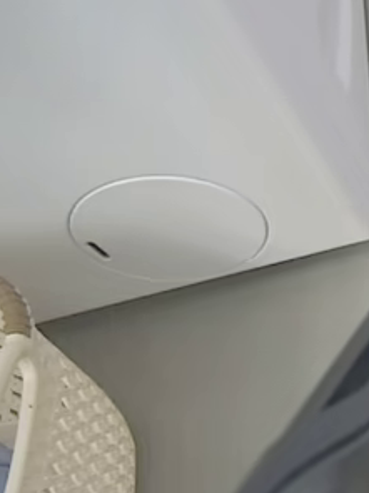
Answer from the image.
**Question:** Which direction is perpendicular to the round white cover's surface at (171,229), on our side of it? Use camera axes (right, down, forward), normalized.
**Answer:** [-0.03, 0.84, -0.55]

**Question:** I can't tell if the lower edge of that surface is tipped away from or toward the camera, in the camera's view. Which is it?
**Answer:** away from the camera

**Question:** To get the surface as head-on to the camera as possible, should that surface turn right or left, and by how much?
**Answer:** turn it right by 5 deg

